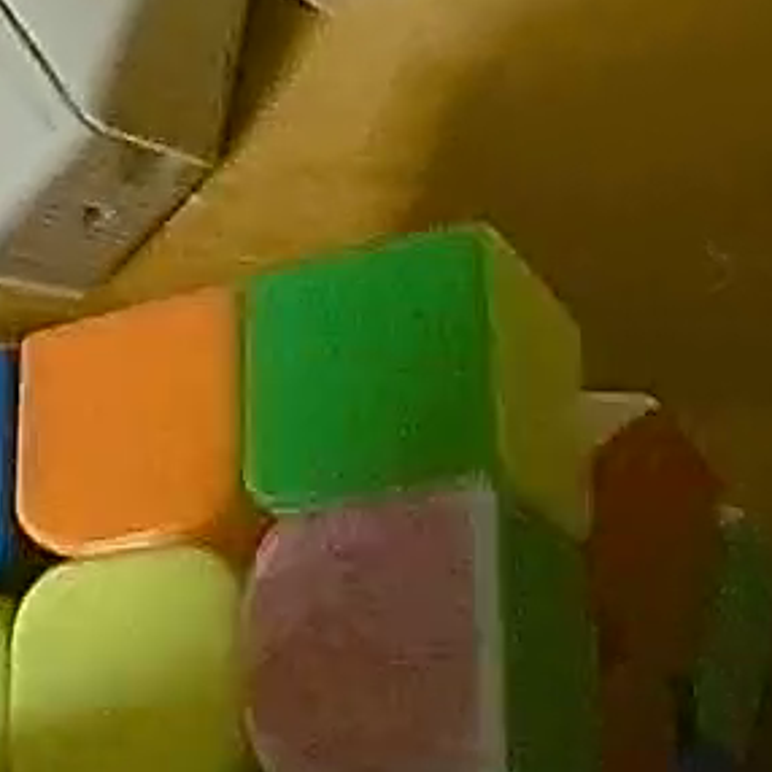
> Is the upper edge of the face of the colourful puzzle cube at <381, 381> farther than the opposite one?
yes
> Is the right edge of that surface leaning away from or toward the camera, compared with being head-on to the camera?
toward the camera
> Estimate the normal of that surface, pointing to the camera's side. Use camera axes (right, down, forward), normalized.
x=-0.36, y=-0.32, z=-0.88
